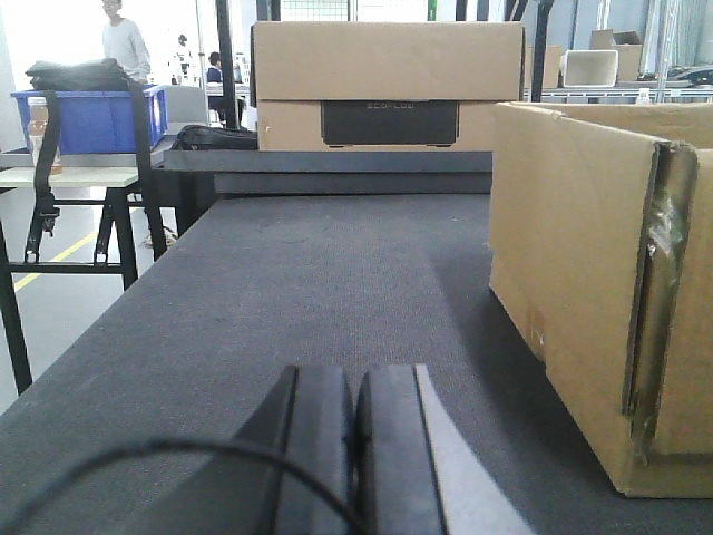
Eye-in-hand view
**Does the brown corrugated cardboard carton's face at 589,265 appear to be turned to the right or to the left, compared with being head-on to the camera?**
Left.

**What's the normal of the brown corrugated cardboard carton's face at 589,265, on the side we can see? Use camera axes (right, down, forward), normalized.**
(-1.00, 0.05, 0.02)

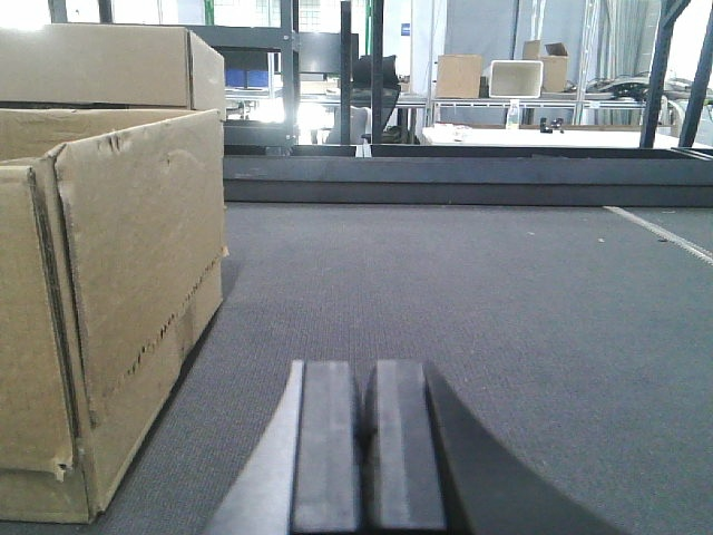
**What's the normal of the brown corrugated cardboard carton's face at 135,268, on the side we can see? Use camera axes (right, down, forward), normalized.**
(1.00, 0.04, 0.02)

